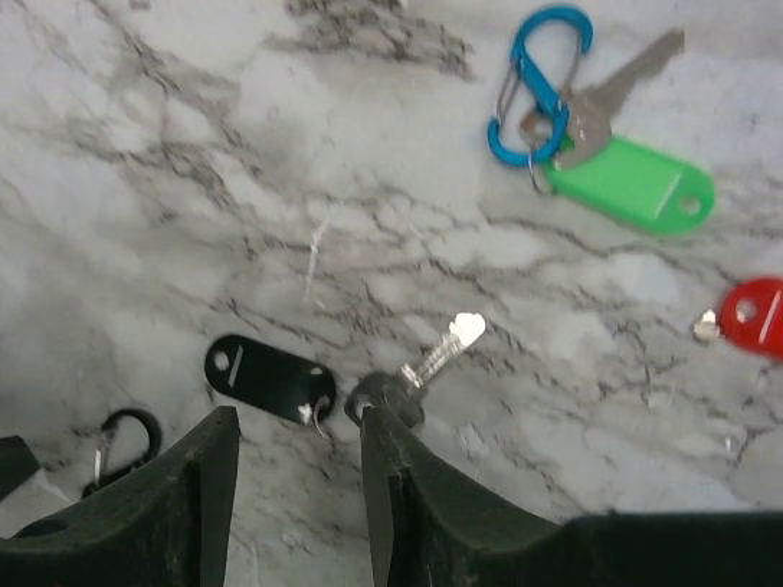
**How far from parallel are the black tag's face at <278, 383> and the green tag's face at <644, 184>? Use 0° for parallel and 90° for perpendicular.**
4 deg

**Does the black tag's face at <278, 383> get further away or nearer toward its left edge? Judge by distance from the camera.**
Further away

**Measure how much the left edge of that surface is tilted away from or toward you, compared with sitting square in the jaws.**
15 deg away from me

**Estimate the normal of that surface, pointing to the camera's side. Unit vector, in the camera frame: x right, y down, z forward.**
(-0.13, -0.12, -0.98)

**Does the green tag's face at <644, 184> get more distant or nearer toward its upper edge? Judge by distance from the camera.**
More distant

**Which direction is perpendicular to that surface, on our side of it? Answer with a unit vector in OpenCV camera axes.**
(-0.14, -0.19, -0.97)

